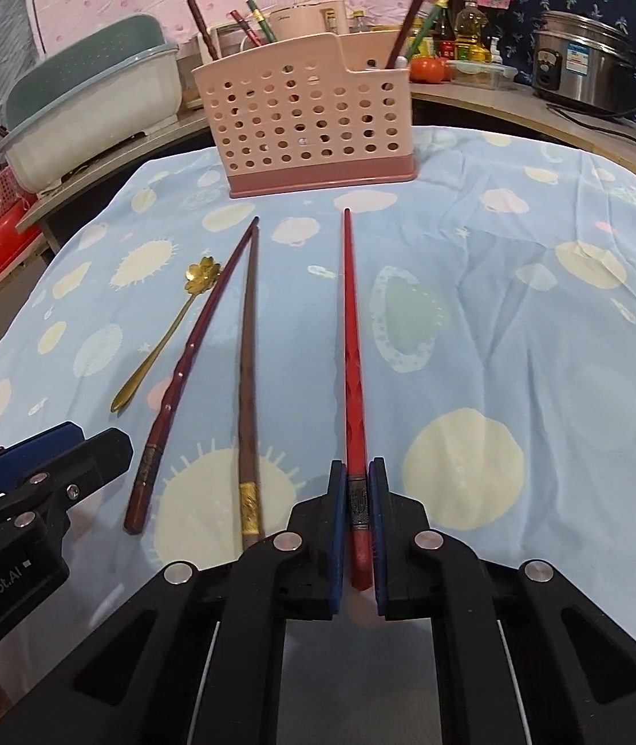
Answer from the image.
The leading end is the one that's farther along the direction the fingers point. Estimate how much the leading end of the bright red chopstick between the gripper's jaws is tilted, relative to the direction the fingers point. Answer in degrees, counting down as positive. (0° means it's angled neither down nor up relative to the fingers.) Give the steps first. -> Ends: upper [346, 209]; lower [362, 589]
Axis, lower to upper (right, down, forward): (0.03, -0.78, 0.63)
Fingers: (0.11, -0.22, 0.97)
Result: -38
